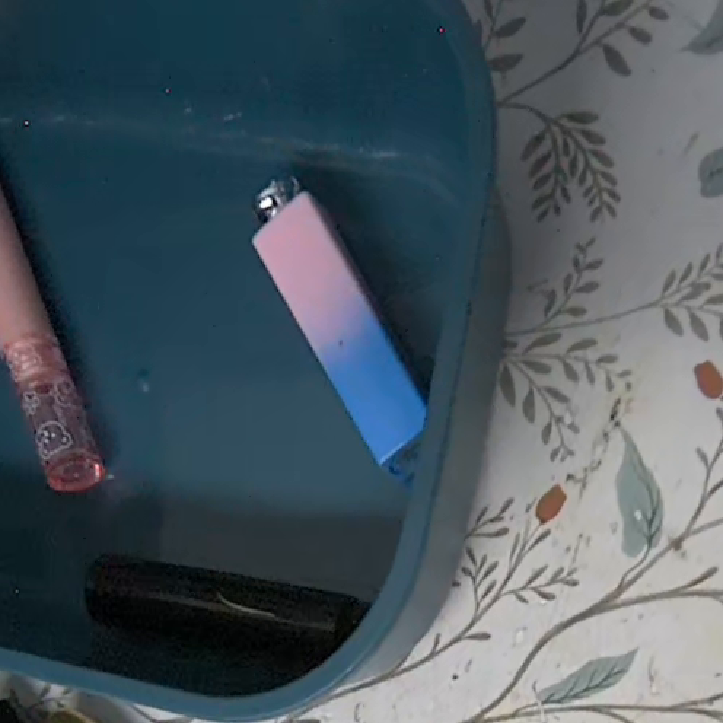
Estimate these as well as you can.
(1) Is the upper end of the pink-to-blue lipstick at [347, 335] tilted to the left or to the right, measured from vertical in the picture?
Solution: left
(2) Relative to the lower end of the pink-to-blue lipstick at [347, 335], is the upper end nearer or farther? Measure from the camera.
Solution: farther
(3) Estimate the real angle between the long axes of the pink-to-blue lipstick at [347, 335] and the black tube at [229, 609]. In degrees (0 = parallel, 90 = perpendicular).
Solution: 52 deg
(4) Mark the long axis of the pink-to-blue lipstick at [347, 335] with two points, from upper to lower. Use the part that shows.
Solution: [266, 187] and [419, 468]
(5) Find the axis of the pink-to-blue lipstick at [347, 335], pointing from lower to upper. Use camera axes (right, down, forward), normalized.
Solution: (-0.49, -0.79, 0.36)
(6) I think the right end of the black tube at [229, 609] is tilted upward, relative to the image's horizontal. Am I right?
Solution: no
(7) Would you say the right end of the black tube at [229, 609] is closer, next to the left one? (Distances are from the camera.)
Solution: yes
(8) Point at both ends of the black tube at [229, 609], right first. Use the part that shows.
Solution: [363, 628] and [85, 589]
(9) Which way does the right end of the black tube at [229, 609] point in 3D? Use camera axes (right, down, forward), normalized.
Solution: (0.92, 0.03, -0.40)
